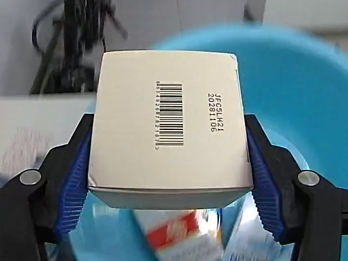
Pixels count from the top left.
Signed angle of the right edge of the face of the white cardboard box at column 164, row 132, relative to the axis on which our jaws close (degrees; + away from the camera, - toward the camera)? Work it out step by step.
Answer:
Normal (right, down, forward): (0.06, -0.38, -0.92)
Line between the fingertips: (1.00, 0.00, 0.03)
Result: 2
